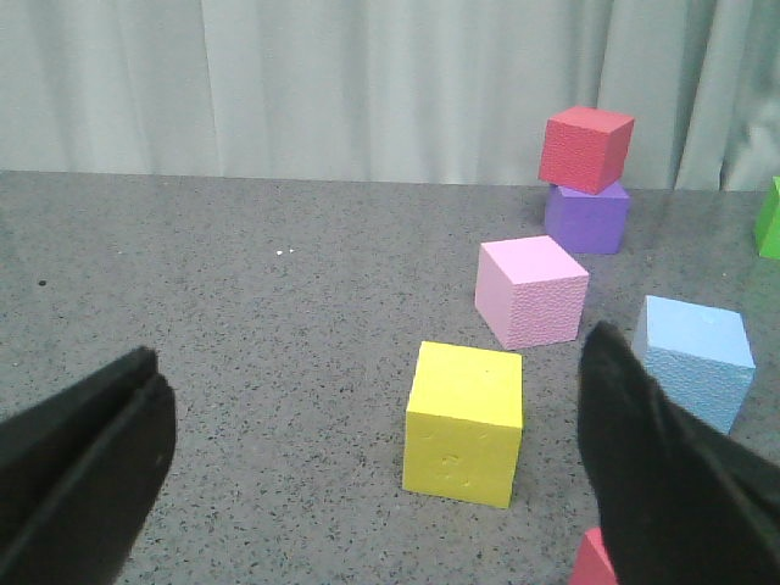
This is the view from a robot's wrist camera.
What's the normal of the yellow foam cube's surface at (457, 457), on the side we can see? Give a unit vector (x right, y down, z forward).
x=-0.19, y=0.53, z=-0.83
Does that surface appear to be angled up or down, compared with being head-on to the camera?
Down
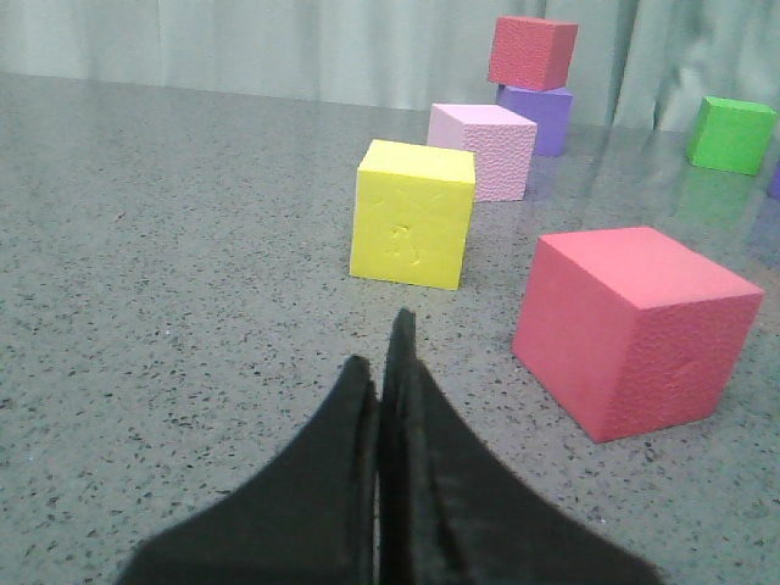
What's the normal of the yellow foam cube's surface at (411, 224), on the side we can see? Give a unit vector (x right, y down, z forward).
x=-0.11, y=0.47, z=-0.87
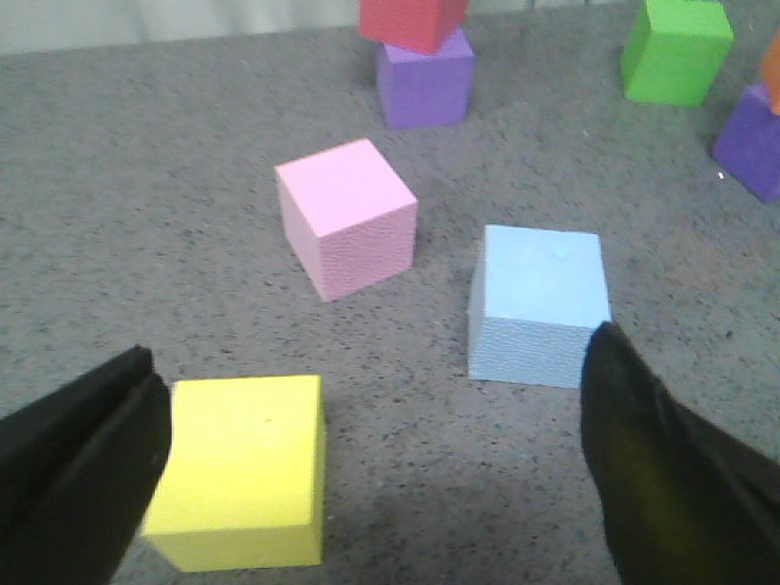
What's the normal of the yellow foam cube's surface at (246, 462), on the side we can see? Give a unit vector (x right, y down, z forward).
x=0.01, y=-0.59, z=-0.81
